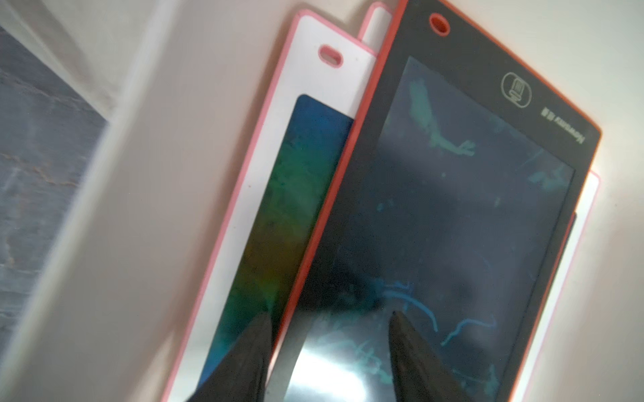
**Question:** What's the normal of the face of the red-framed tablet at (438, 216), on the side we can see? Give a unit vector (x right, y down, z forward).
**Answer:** x=0.21, y=0.08, z=-0.97

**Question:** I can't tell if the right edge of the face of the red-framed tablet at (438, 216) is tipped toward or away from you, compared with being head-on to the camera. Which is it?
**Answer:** away

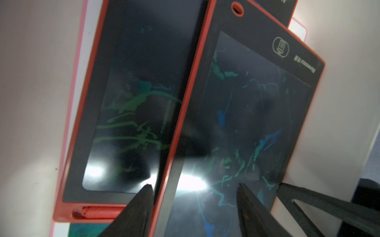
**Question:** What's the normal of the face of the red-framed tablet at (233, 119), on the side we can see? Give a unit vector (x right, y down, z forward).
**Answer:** x=0.32, y=0.23, z=-0.92

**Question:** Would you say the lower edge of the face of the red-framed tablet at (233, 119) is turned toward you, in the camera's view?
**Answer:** no

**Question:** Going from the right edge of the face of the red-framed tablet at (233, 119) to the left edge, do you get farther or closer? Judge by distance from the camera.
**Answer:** closer

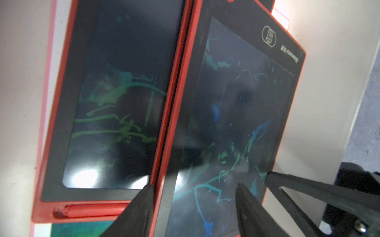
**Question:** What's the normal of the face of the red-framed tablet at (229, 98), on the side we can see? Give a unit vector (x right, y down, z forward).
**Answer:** x=0.41, y=0.24, z=-0.88

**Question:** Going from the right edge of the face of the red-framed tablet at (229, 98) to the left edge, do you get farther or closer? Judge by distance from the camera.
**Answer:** closer

